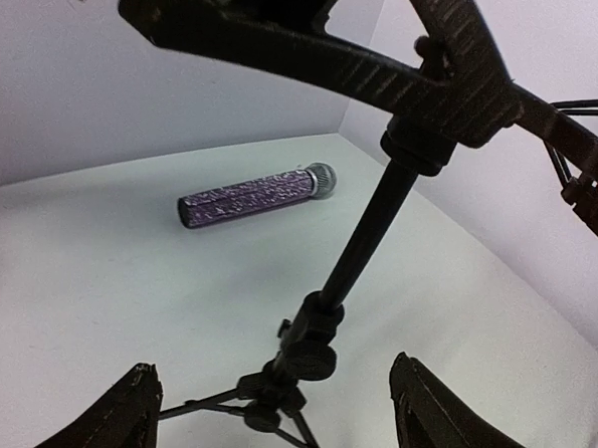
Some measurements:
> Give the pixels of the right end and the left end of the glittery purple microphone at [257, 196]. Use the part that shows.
[335, 176] and [179, 217]
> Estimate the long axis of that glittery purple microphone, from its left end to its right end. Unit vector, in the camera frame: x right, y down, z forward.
(0.77, -0.26, 0.58)
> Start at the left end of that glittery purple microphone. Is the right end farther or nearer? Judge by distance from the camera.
farther
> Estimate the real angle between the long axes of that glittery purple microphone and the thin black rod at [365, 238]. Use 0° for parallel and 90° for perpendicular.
87°
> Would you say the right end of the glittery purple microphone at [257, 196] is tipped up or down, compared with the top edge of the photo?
up
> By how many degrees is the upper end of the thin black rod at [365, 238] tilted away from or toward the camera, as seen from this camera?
toward the camera by 38°
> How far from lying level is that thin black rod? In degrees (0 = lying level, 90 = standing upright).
88°
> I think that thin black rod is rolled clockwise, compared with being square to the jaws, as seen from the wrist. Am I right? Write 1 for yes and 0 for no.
1
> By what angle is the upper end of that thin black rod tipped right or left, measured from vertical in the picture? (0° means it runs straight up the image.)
right by 29°
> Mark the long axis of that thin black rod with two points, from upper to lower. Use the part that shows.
[404, 165] and [323, 309]
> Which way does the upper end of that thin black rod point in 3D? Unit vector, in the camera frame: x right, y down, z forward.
(0.29, -0.73, -0.61)
